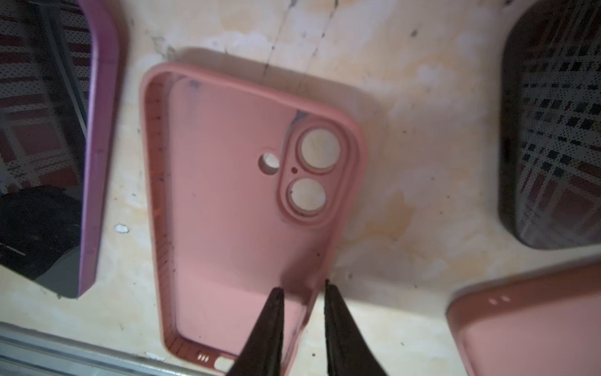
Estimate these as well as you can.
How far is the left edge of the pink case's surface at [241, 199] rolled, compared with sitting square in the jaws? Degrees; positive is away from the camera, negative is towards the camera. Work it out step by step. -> Normal (right, down, forward): x=-0.15, y=0.40, z=-0.91
Line between the fingertips: x=1.00, y=0.00, z=-0.01
Result: 8
